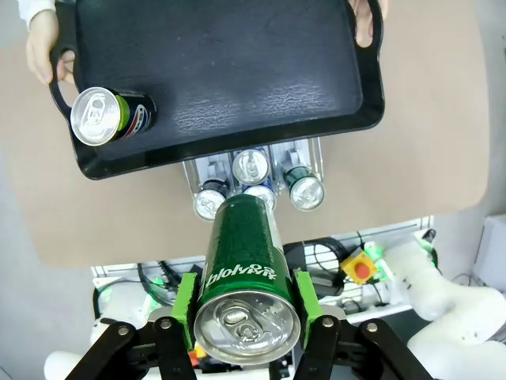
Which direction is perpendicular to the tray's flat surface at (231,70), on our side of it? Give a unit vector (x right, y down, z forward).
(0.00, 0.29, -0.96)
